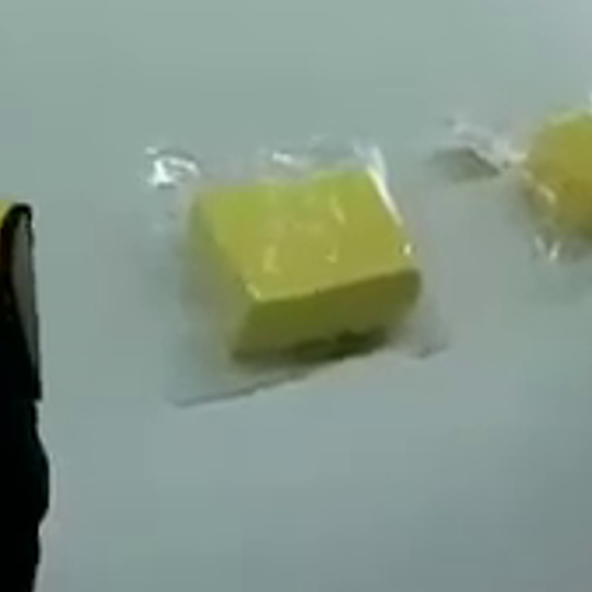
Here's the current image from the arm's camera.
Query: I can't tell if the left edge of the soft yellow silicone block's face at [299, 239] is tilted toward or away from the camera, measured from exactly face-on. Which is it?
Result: toward
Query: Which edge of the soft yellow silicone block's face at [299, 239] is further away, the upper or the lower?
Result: upper
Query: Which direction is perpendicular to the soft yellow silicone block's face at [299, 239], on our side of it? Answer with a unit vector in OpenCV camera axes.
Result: x=0.19, y=-0.60, z=-0.78
